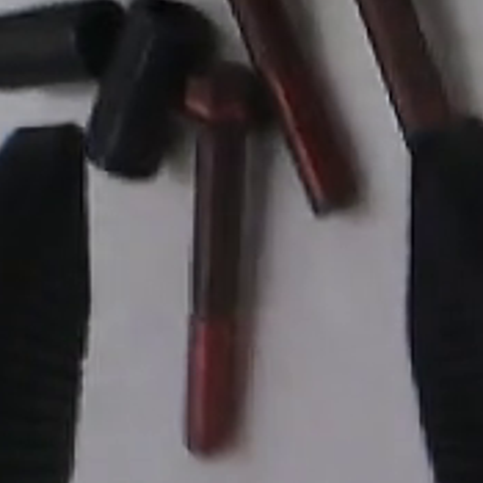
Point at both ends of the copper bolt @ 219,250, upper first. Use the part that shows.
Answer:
225,64 and 212,454
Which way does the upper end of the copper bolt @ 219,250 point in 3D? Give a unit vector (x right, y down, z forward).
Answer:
x=0.04, y=-0.91, z=-0.41
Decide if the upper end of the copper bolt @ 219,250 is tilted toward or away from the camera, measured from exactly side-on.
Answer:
Toward.
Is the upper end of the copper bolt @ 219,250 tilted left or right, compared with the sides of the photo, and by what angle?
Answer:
2 degrees right.
